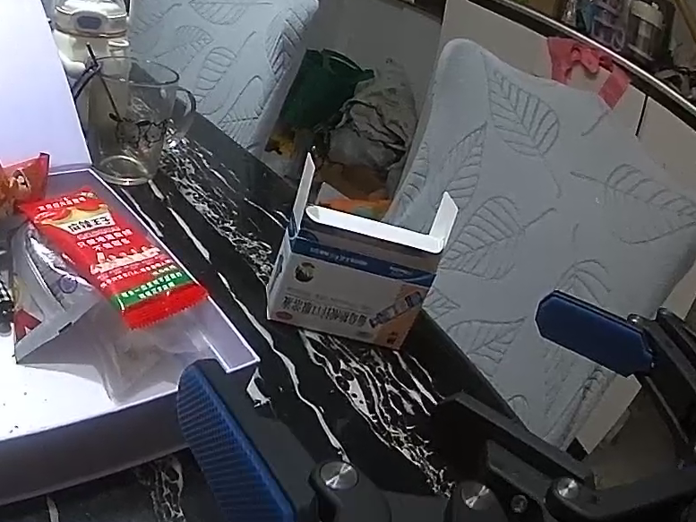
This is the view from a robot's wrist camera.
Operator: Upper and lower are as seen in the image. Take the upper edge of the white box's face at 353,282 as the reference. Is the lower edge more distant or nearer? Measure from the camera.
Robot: more distant
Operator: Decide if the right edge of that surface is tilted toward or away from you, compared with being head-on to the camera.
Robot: away from me
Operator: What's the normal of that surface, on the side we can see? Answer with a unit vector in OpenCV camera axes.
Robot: x=0.15, y=0.51, z=-0.84
